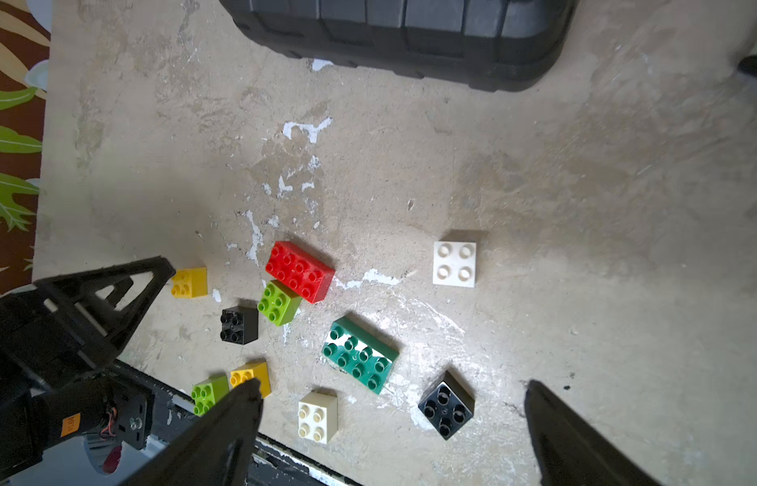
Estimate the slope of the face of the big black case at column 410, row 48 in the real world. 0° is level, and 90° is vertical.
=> 76 degrees
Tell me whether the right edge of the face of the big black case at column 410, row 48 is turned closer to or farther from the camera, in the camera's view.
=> Closer
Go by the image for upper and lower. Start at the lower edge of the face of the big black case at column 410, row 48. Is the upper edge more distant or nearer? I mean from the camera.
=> Nearer
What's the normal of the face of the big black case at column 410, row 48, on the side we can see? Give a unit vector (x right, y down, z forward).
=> [-0.39, 0.92, -0.11]
